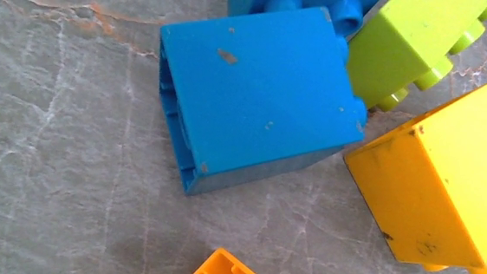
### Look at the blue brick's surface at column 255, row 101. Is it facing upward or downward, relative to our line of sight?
Up

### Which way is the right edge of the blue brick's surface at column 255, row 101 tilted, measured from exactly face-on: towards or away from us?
Away

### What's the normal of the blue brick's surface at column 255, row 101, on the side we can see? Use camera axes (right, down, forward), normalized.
x=0.24, y=-0.28, z=-0.93

